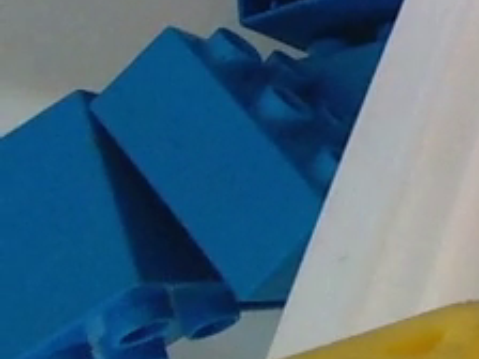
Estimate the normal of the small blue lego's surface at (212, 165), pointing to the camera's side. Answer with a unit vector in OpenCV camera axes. x=-0.59, y=-0.15, z=-0.79
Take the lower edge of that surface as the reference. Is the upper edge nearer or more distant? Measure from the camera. more distant
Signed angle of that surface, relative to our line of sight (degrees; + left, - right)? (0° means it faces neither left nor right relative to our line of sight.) 38
